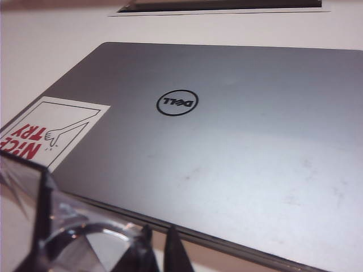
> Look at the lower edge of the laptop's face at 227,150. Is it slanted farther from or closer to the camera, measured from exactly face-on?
Closer
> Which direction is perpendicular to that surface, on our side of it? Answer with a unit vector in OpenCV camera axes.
(-0.16, -0.70, -0.70)
